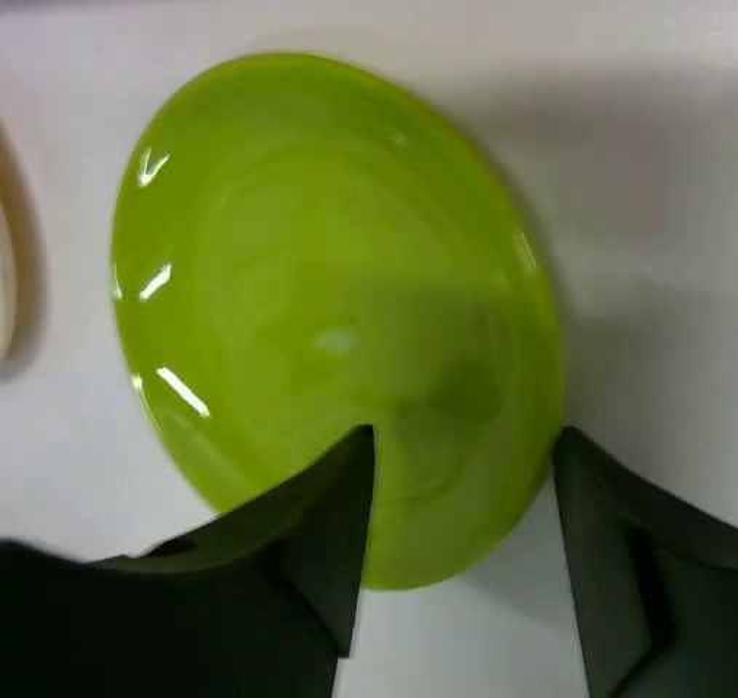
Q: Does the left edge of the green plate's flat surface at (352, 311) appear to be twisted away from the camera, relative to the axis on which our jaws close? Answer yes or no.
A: Yes
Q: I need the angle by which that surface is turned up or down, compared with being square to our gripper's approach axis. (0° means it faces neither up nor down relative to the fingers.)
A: Up by 31°
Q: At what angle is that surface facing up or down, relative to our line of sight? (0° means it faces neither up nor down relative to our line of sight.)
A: Down by 15°
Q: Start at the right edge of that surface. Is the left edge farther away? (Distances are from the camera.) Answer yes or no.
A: Yes
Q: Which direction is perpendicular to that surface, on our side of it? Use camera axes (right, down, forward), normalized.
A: x=-0.56, y=0.27, z=-0.78
